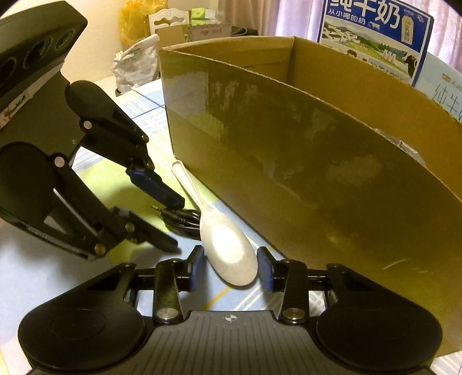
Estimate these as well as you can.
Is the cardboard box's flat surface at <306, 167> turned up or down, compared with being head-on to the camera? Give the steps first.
Normal (right, down, forward): [-0.74, 0.46, -0.49]
Result: down
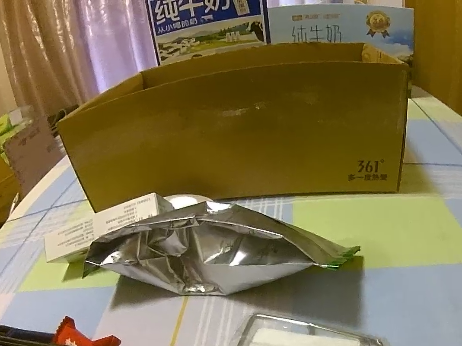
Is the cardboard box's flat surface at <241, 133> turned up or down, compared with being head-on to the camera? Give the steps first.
Normal (right, down, forward): [-0.18, 0.48, -0.86]
Result: down
